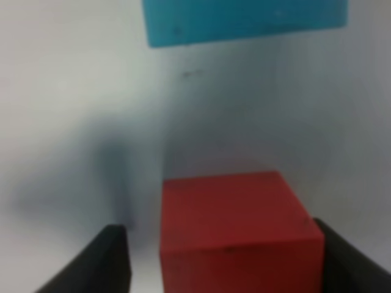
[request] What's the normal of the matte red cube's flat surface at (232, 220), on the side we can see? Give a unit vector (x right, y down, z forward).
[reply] (-0.06, -0.94, -0.33)
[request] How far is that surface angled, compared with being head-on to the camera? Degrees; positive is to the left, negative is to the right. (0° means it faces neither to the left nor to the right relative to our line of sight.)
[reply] 3
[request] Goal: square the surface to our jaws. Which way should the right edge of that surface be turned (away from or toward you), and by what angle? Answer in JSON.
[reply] {"turn": "away", "degrees": 5}
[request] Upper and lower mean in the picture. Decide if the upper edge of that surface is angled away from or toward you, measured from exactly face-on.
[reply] Away
